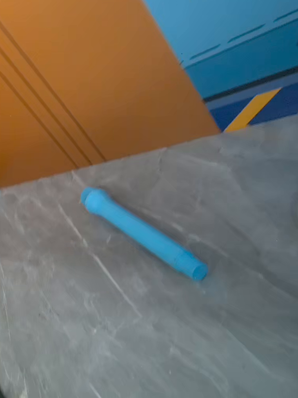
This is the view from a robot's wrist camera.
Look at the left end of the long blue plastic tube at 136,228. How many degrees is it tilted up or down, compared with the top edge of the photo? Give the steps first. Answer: Ends: left 82,191; right 204,276
Result: up by 35 deg
